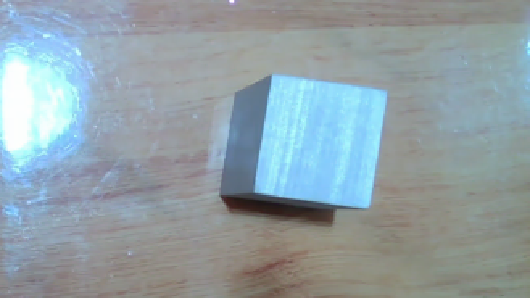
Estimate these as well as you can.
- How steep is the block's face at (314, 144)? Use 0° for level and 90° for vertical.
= 0°
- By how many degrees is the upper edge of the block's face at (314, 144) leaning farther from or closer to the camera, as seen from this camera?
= 6° farther from the camera
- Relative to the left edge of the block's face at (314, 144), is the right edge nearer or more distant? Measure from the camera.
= more distant
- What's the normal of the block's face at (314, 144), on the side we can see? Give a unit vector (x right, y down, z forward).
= [0.31, -0.09, -0.95]
